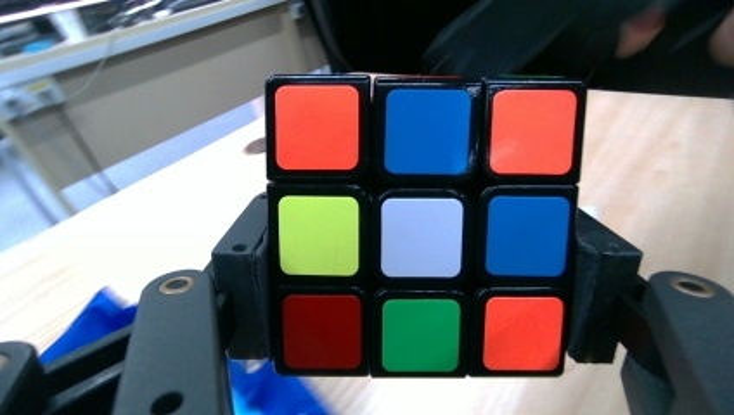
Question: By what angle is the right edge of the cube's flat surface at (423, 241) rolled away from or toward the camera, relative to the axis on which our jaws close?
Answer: 2 degrees toward.

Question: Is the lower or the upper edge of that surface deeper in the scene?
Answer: Lower.

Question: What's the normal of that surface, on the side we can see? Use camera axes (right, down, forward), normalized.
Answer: [-0.04, 0.09, -1.00]

